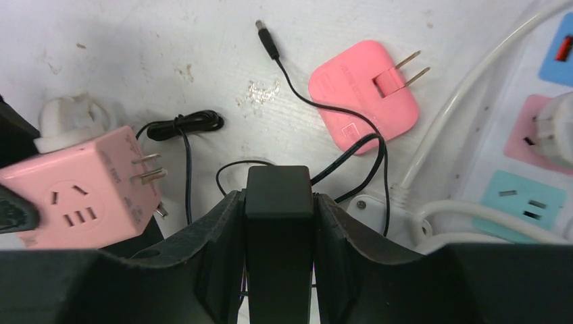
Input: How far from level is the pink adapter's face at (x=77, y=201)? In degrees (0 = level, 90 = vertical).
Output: 32 degrees
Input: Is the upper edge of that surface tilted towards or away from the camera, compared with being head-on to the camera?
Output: towards the camera
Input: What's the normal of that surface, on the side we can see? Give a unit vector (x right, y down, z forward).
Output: (0.19, 0.29, -0.94)
